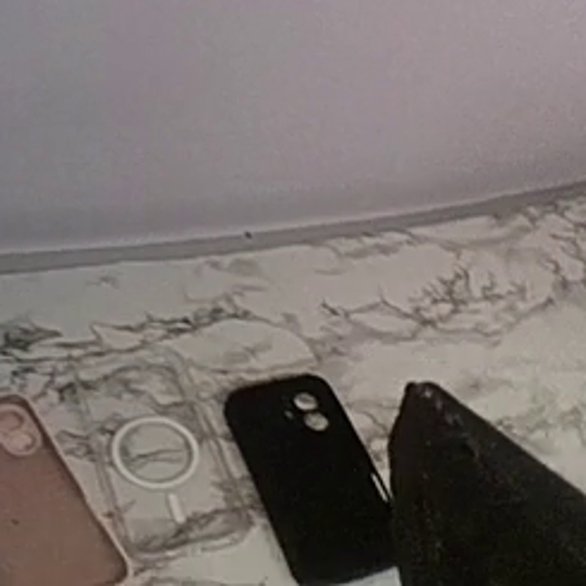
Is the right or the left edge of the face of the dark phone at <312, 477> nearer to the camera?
Left
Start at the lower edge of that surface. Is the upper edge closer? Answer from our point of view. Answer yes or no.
No
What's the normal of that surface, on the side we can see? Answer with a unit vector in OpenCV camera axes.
(0.25, -0.71, -0.66)
